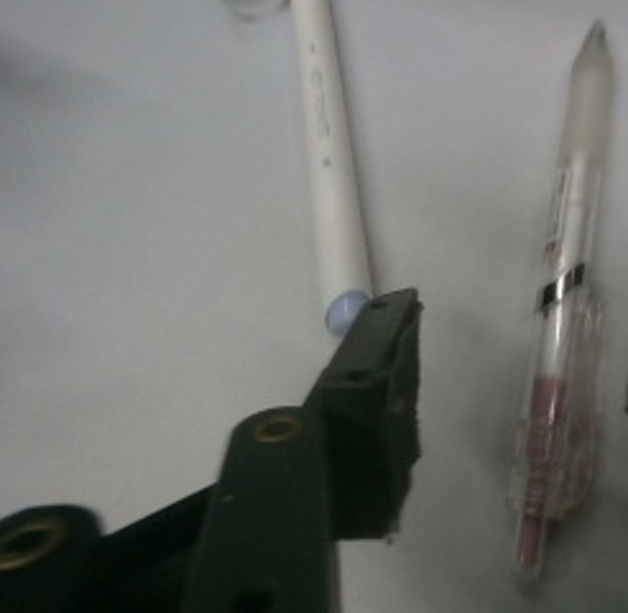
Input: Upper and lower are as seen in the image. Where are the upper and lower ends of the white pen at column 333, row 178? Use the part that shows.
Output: column 312, row 1 and column 352, row 334
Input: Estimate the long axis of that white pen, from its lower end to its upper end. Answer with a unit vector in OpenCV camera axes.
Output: x=-0.07, y=-0.86, z=0.50
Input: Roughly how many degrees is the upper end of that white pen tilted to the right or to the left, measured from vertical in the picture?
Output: 7 degrees to the left
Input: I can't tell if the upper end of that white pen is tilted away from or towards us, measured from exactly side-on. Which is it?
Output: away from us
